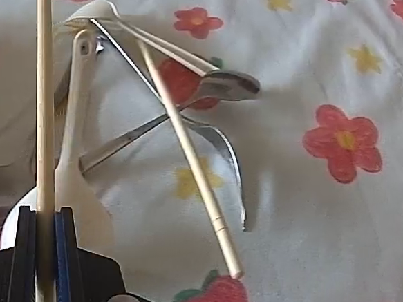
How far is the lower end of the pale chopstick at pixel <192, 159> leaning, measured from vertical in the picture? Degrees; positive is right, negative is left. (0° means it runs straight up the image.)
23

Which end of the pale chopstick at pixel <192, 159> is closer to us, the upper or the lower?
lower

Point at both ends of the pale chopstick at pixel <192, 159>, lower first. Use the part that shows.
<239, 278> and <139, 42>

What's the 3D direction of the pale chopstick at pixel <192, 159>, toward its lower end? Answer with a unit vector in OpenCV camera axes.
[0.37, 0.80, -0.47]

